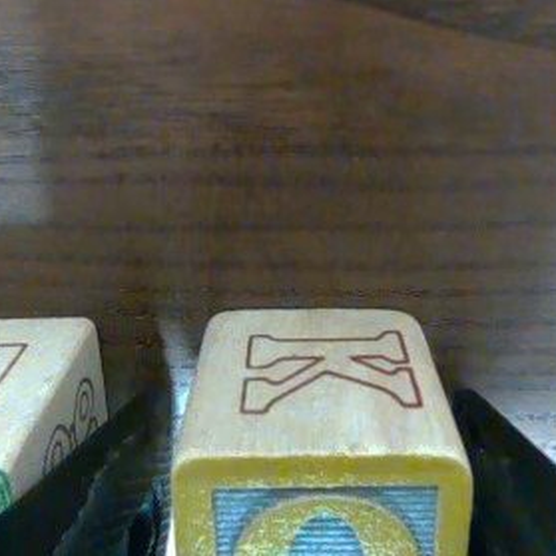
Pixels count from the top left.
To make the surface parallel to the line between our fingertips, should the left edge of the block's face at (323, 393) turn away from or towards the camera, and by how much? turn it 1 degree towards the camera
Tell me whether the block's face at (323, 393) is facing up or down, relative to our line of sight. up
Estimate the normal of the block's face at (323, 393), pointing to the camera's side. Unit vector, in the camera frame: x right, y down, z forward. (-0.02, -0.89, -0.45)
